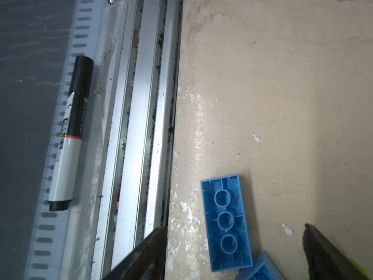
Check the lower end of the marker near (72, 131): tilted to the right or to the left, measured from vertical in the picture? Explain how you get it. Ends: lower (60, 210); upper (84, 55)
Result: left
